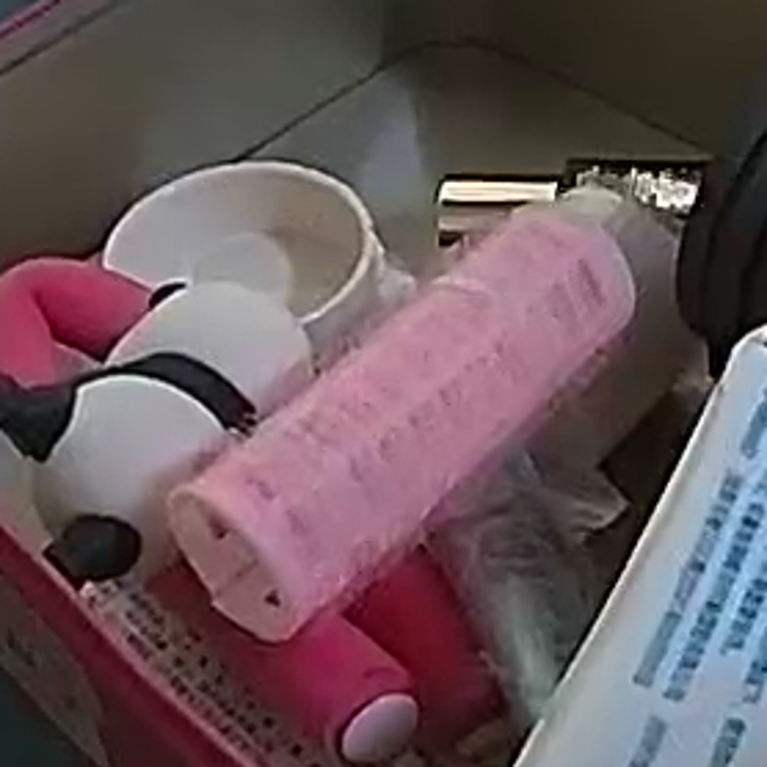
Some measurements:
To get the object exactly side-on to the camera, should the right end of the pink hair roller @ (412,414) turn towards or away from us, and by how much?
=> turn it towards us by 29 deg
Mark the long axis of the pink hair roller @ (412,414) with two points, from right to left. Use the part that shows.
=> (614,227) and (205,596)
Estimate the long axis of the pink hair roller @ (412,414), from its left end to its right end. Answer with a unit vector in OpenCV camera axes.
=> x=0.66, y=-0.58, z=0.47
